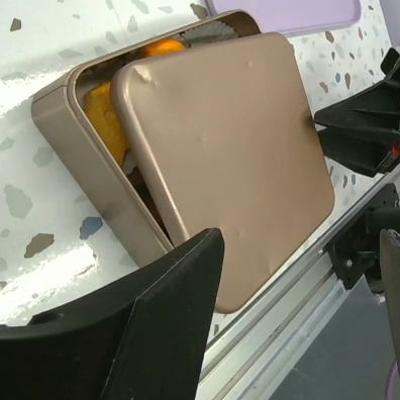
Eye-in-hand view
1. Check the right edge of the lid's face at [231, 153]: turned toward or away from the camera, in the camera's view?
Away from the camera.
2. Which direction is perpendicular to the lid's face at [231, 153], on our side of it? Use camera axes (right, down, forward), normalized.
[0.60, -0.06, -0.80]
